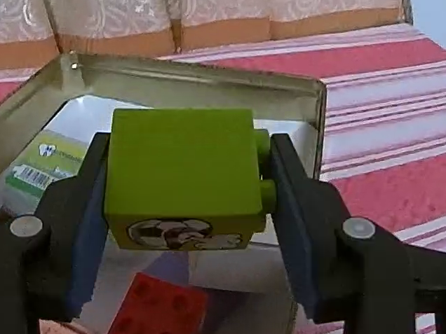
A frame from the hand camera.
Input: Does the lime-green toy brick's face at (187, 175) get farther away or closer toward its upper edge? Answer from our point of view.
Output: farther away
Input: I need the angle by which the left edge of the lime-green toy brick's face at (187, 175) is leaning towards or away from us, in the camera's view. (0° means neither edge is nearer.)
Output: 0°
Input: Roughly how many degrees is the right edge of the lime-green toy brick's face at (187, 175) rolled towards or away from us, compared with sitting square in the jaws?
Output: 0°
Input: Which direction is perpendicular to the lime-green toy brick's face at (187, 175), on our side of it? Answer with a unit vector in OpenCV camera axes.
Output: (0.07, -0.40, -0.92)
